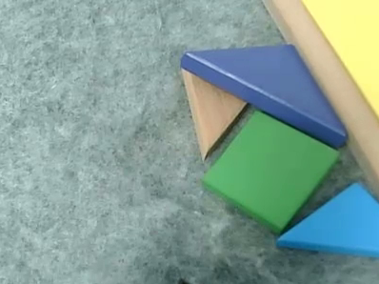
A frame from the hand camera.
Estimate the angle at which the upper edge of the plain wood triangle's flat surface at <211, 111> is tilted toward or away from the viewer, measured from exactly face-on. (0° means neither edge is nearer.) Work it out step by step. Normal (right, down, forward): x=-0.02, y=-0.43, z=-0.90
Result: 29 deg away from the viewer
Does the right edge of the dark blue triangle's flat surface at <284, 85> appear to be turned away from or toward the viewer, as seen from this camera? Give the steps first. Normal (right, down, forward): x=0.15, y=-0.51, z=-0.85
Result: away from the viewer
